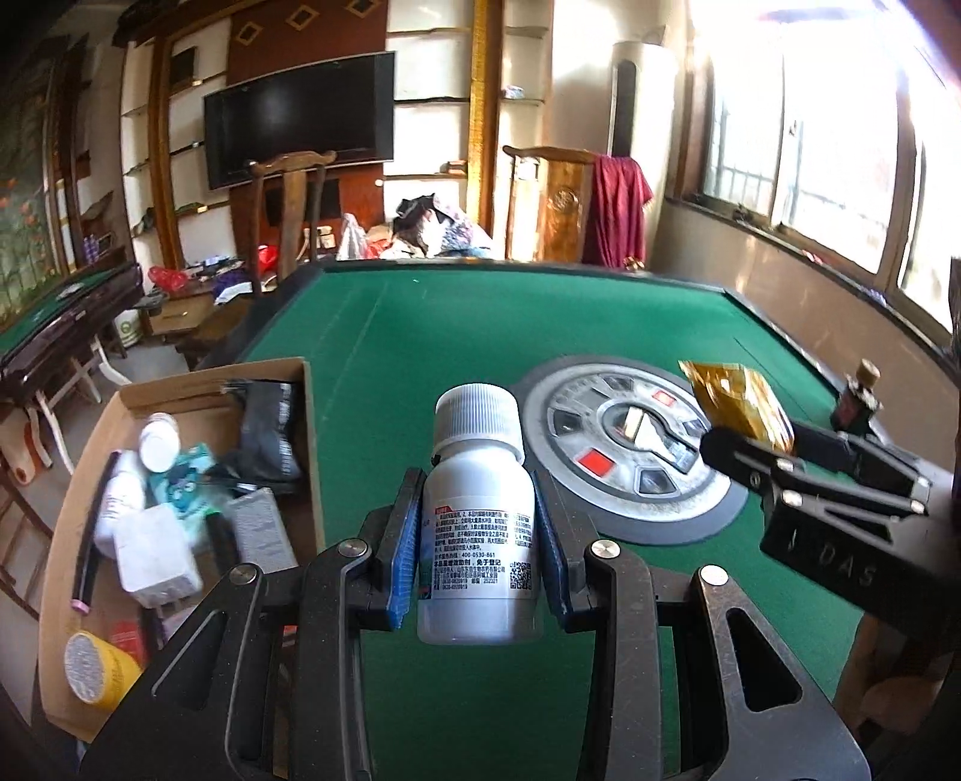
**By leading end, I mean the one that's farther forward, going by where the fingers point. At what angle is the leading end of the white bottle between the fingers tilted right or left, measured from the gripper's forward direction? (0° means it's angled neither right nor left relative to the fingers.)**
0°

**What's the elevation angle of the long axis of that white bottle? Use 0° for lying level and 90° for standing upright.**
13°

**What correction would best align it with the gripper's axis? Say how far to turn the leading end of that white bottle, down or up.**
turn it 35° down

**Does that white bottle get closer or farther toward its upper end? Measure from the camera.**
farther

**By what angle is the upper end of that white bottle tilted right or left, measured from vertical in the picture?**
0°

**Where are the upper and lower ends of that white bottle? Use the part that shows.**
(477,384) and (479,645)

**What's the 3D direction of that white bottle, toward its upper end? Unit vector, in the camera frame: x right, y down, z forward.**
[-0.01, -0.76, 0.65]

